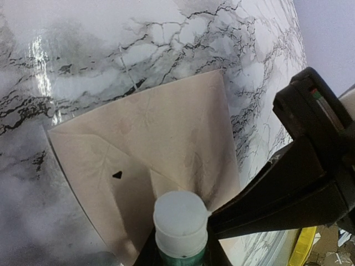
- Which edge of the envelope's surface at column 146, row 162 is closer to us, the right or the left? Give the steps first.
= Normal (right, down, forward): [0.67, 0.05, -0.74]
Result: Left
